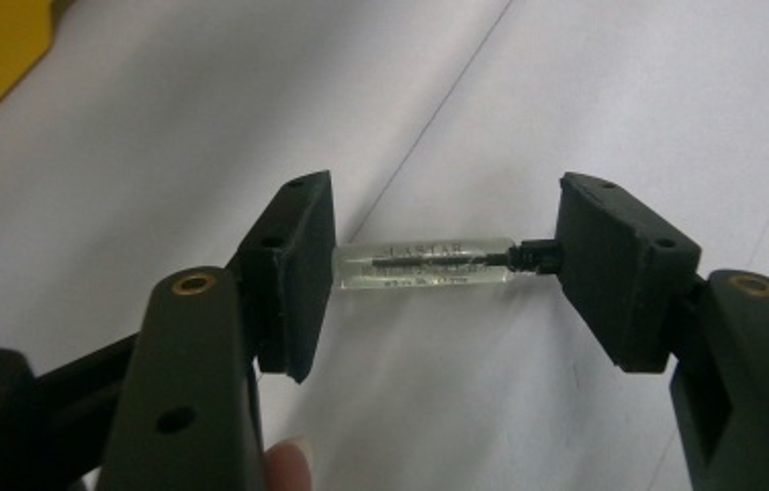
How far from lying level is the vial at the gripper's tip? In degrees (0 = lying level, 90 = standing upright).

4 deg.

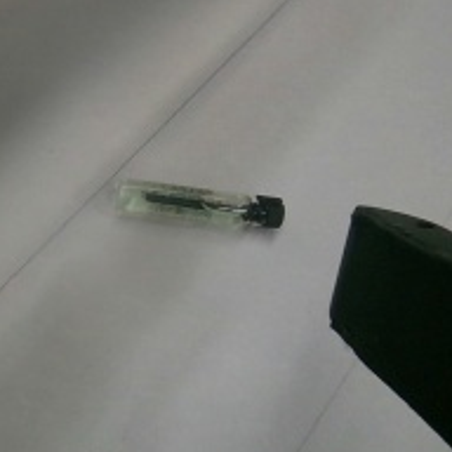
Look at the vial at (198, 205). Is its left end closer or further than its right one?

Closer.

